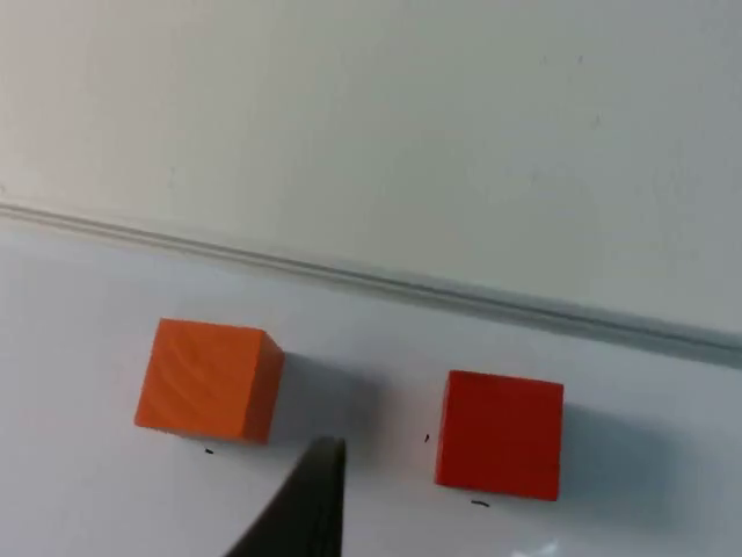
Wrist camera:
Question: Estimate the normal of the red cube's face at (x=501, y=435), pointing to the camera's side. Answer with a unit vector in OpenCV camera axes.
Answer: [-0.09, -0.28, -0.96]

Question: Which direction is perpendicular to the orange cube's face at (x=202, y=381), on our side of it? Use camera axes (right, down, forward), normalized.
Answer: [-0.10, -0.32, -0.94]

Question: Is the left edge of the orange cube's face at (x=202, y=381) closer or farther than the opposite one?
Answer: Farther.

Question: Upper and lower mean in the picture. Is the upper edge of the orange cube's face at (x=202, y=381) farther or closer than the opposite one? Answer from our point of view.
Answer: Farther.

